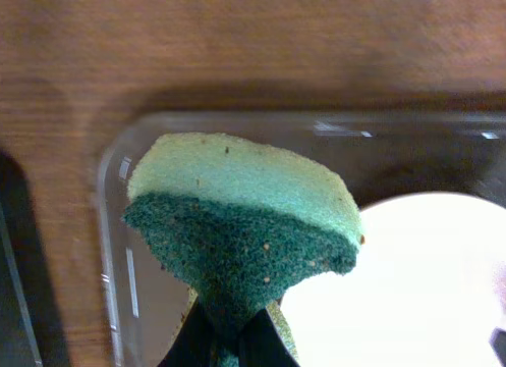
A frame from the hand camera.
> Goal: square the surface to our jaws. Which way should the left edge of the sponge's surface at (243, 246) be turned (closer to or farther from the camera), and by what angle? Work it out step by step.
Normal (right, down, forward): (-0.02, 0.30, -0.95)
Line between the fingertips: (1.00, 0.01, 0.06)
Result: Turn it closer to the camera by 4°
